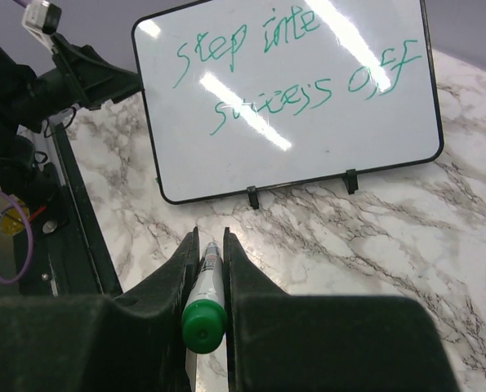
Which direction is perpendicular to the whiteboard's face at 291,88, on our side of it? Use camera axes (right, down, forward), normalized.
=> (-0.19, 0.10, -0.98)
